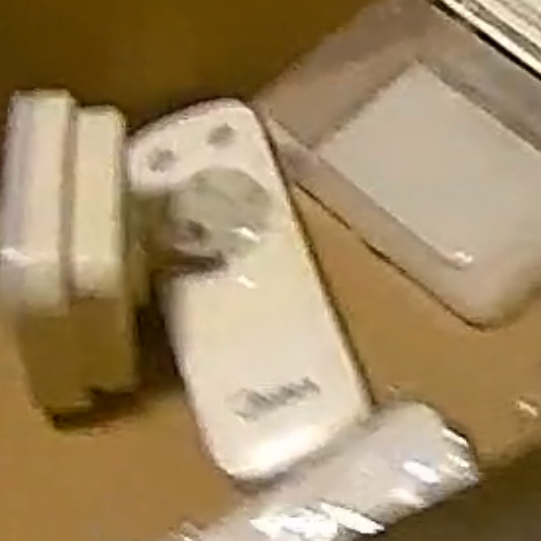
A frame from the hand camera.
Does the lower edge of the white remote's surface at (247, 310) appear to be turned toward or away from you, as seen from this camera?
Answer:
toward
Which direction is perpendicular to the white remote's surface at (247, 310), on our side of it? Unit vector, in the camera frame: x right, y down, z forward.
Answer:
x=-0.22, y=-0.54, z=-0.81
